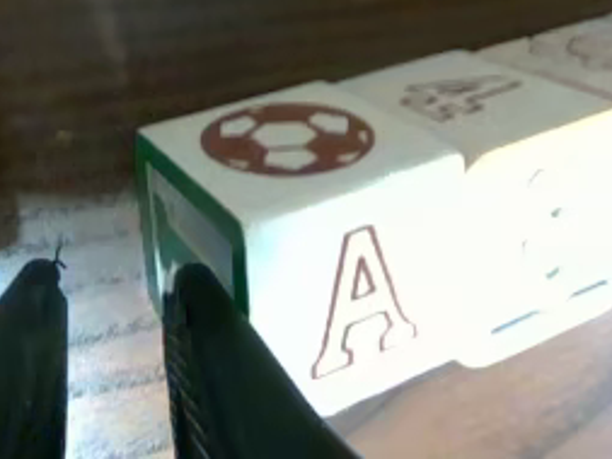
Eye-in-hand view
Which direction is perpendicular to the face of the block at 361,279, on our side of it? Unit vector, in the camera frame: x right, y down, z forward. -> (0.53, 0.42, -0.74)
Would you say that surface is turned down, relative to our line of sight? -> yes
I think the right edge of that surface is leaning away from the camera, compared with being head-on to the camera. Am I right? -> yes
